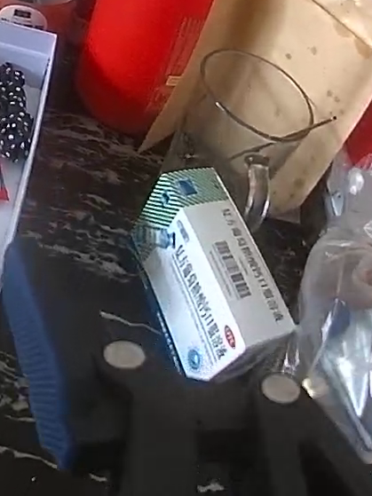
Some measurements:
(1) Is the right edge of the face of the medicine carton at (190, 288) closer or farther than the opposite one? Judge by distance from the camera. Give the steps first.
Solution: Normal (right, down, forward): [-0.80, 0.13, -0.58]
Result: Closer.
